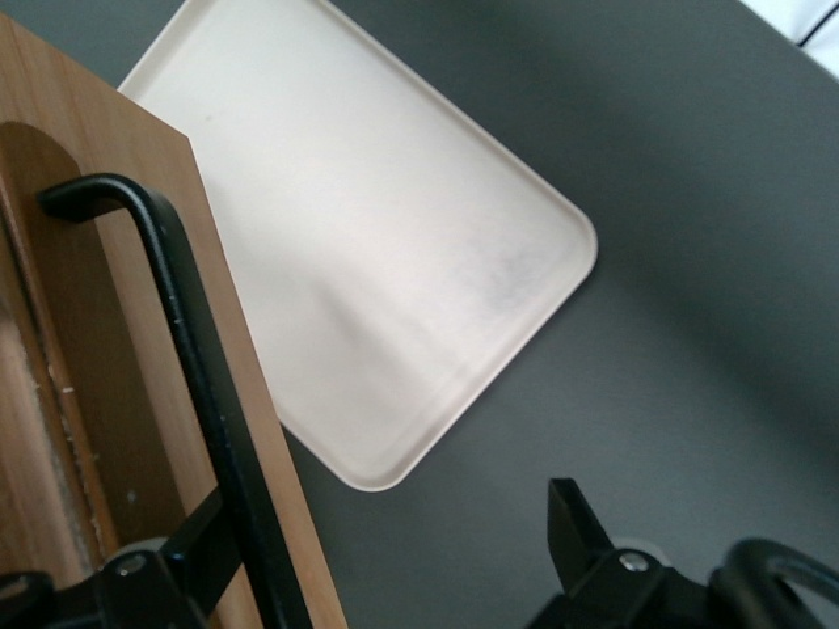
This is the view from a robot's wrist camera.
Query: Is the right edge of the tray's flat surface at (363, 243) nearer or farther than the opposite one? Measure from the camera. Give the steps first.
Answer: Normal (right, down, forward): [-0.13, 0.02, -0.99]
Result: Nearer.
